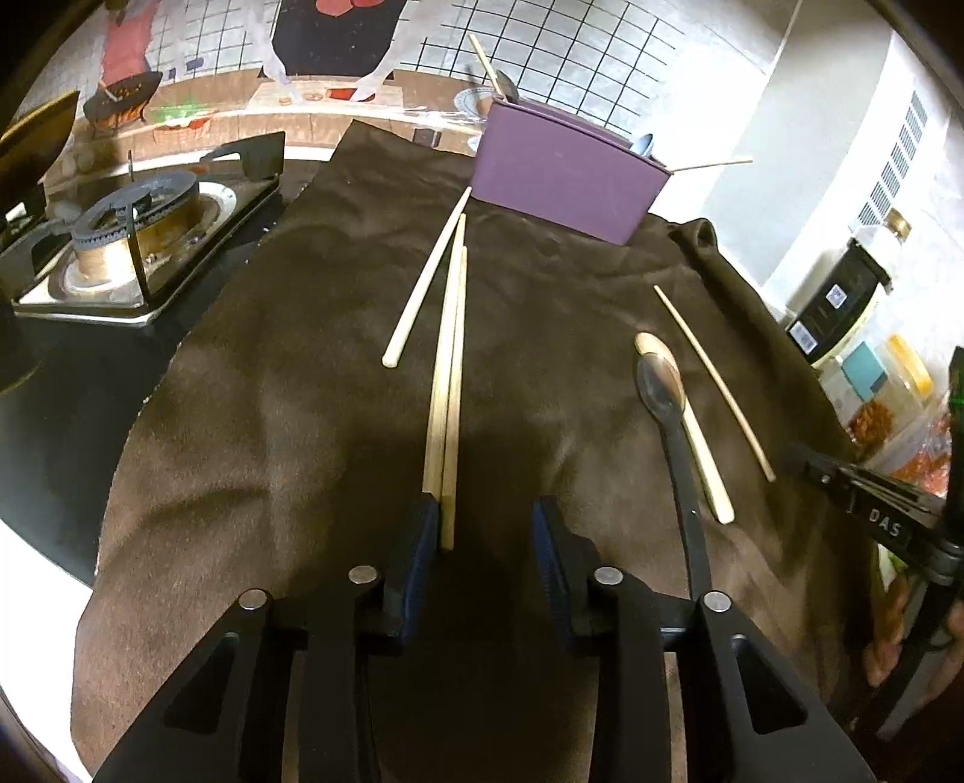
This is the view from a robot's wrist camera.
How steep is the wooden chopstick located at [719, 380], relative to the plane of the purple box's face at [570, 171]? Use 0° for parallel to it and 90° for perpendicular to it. 78°
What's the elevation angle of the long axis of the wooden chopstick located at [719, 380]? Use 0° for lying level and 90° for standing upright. 0°
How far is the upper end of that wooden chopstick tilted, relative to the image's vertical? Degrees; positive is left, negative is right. 31
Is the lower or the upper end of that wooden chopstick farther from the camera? upper
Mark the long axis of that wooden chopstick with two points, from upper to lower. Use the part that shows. [653, 286] and [772, 482]
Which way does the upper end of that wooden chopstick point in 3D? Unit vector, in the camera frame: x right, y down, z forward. x=-0.18, y=-0.78, z=0.60
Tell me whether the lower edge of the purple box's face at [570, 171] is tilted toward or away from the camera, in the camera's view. away
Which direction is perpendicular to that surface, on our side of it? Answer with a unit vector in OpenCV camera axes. x=-0.02, y=0.78, z=-0.62
